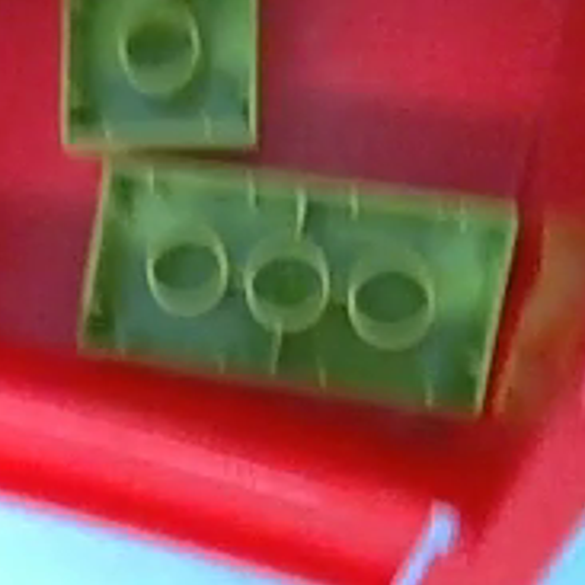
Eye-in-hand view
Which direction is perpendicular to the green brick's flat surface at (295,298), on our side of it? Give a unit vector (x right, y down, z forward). [-0.02, -0.07, -1.00]
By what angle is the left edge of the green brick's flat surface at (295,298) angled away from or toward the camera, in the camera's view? away from the camera by 1°
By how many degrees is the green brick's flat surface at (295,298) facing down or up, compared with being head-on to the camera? up by 4°
